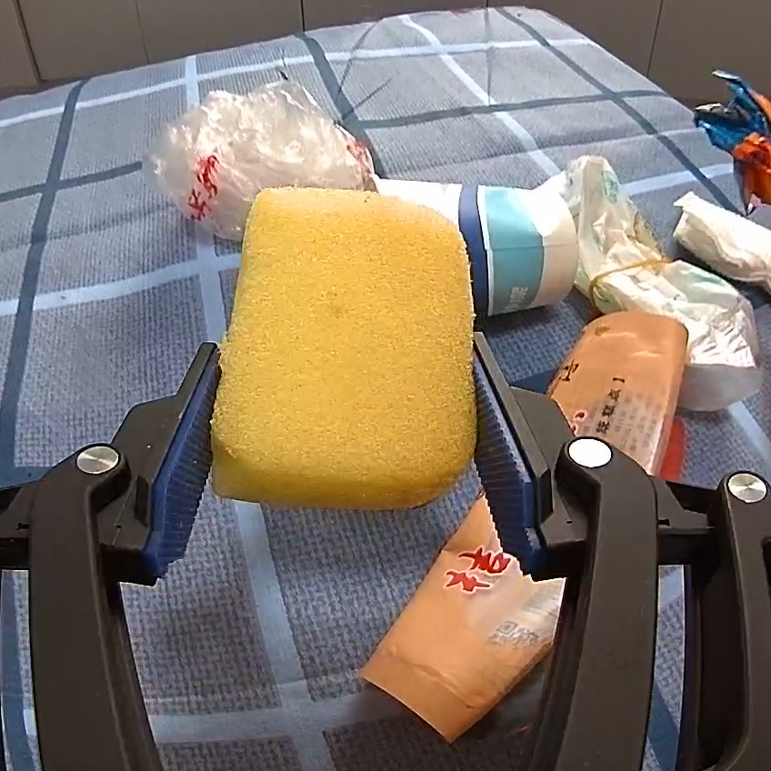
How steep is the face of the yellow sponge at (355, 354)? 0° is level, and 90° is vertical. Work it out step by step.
Normal (right, down, forward): x=0.10, y=-0.30, z=-0.95
Up: x=0.02, y=-0.55, z=-0.84
Result: 17°
